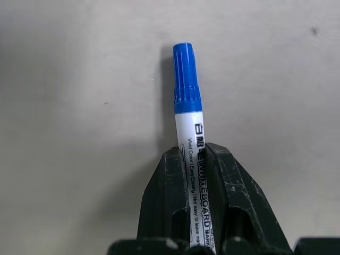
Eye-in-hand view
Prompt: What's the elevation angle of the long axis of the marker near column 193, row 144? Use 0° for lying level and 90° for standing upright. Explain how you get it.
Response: Ends: lower column 204, row 254; upper column 182, row 43
Axis, upper to lower (right, down, forward): x=0.11, y=0.99, z=0.07
Up: x=0.09, y=0.09, z=-0.99
Result: 2 deg

